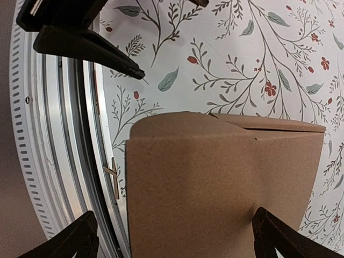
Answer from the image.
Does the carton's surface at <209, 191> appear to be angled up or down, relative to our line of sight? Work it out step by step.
Normal (right, down, forward): [0.33, 0.13, -0.94]
Result: down
